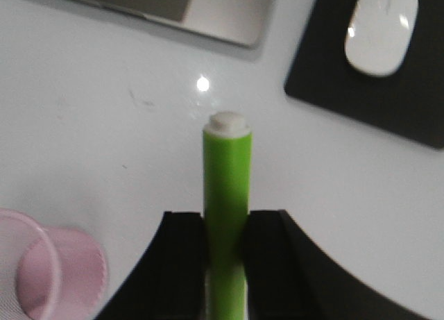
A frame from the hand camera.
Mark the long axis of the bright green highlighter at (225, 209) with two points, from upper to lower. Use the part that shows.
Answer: (226, 112) and (225, 319)
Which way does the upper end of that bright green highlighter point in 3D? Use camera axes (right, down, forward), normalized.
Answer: x=0.00, y=-0.90, z=-0.44
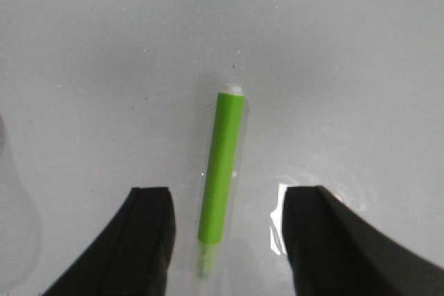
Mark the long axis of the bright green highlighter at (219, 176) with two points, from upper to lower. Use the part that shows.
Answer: (233, 85) and (204, 277)
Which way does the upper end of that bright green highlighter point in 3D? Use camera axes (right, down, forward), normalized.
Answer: x=0.15, y=-0.96, z=-0.23
